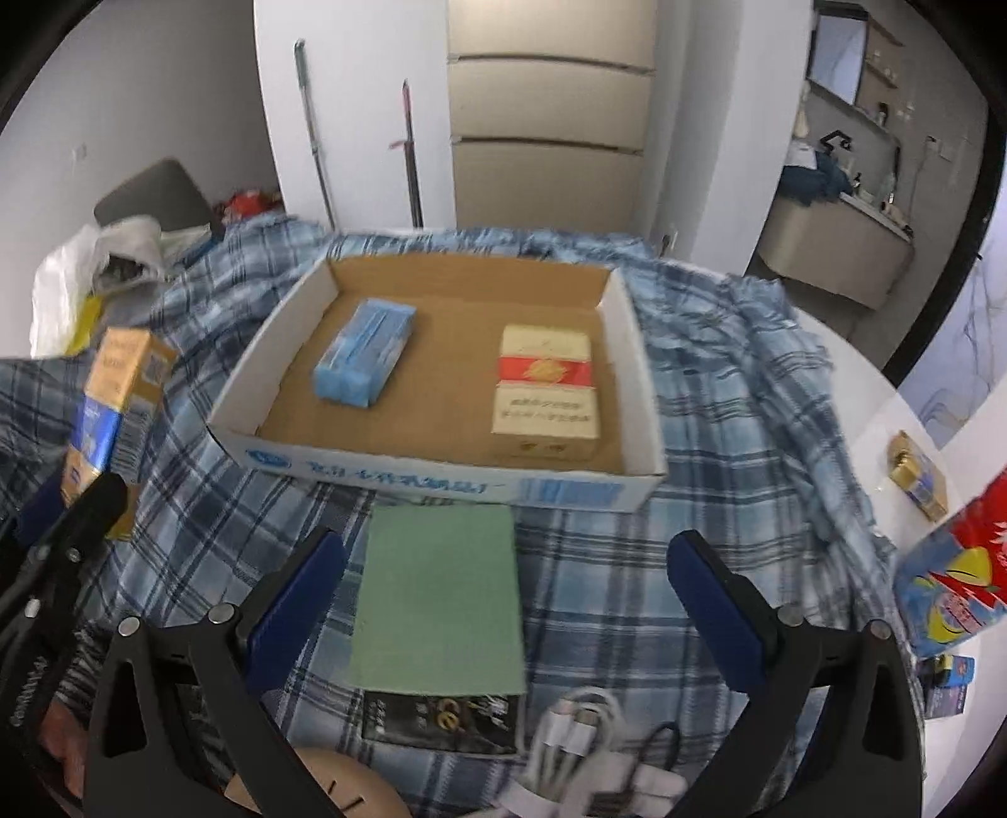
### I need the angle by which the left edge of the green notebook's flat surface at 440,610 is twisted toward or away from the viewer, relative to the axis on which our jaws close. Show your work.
Normal (right, down, forward): x=0.02, y=-0.78, z=-0.63
Line between the fingertips: x=1.00, y=0.00, z=0.01
Result: 1° toward the viewer

